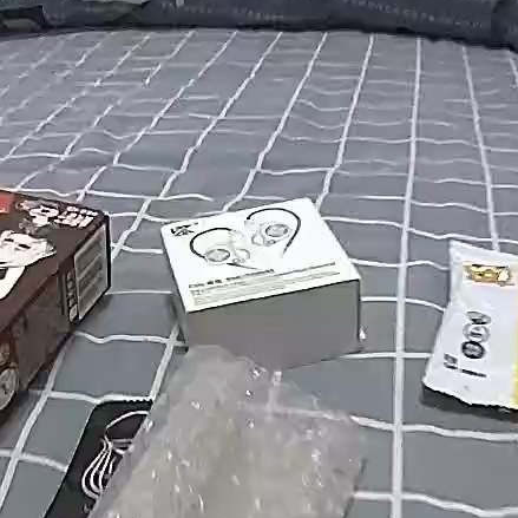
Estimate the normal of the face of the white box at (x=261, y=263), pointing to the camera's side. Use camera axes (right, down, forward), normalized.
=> [-0.06, -0.83, -0.55]
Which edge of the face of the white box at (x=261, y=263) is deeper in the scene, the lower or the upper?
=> upper
